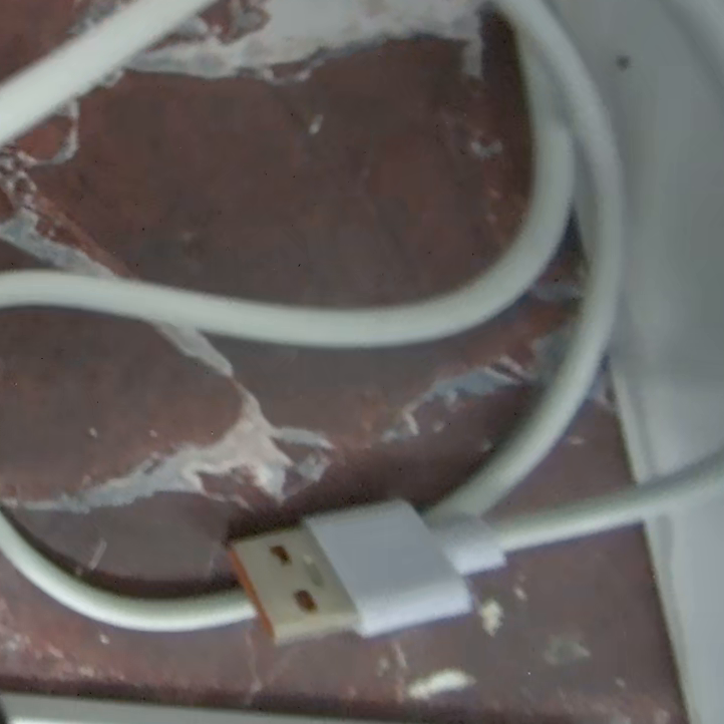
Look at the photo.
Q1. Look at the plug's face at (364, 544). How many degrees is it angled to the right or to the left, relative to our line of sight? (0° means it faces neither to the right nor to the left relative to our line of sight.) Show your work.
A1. Normal (right, down, forward): x=0.17, y=-0.56, z=-0.81
Result: 11° to the right

